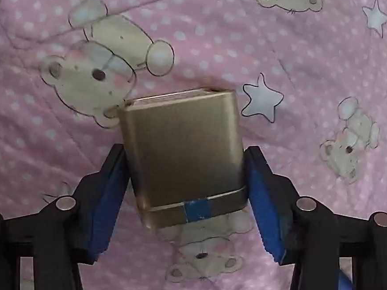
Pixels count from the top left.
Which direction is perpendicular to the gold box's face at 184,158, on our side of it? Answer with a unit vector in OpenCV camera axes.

(0.11, 0.13, -0.98)

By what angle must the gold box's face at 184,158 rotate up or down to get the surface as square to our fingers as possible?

Turn it down by 21 deg

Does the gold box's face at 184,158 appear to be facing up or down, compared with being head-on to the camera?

Down

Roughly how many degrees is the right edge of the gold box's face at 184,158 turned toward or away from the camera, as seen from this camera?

Away by 5 deg

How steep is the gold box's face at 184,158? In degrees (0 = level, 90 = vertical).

9 deg

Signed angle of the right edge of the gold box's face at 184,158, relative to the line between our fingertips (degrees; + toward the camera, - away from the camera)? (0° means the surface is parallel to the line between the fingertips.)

-4

